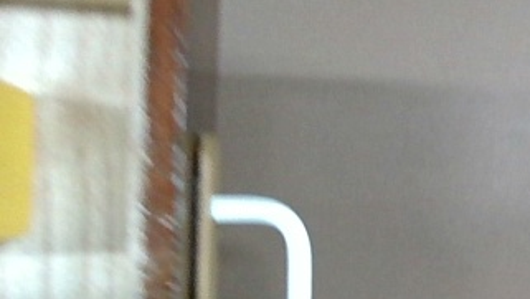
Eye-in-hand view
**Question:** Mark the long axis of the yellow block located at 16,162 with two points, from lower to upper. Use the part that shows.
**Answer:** 14,239 and 18,84

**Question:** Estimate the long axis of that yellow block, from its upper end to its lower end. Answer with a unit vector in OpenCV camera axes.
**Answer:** x=-0.03, y=1.00, z=-0.05

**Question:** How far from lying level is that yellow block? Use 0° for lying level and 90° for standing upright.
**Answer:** 2 deg

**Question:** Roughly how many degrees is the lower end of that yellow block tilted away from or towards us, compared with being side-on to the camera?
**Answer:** towards by 1 deg

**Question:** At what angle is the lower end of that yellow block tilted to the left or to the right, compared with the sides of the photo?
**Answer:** left by 2 deg

